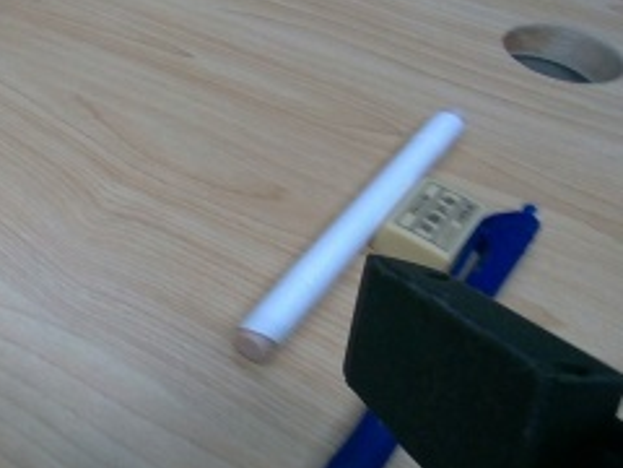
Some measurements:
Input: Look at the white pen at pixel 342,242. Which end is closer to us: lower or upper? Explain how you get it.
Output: Ends: upper 455,112; lower 244,354
Axis, lower to upper (right, down, forward): x=0.47, y=-0.55, z=0.70
Result: the lower end
